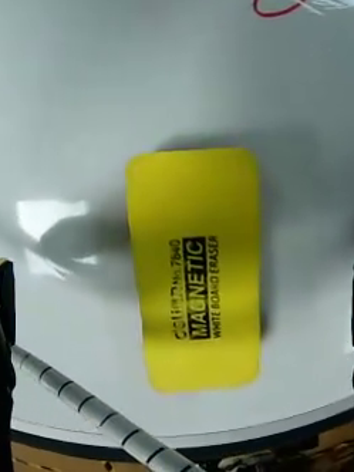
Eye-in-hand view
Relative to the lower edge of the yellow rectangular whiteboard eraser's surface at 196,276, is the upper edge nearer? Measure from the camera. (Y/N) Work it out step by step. Normal (right, down, forward): (-0.01, 0.23, -0.97)
Result: Y
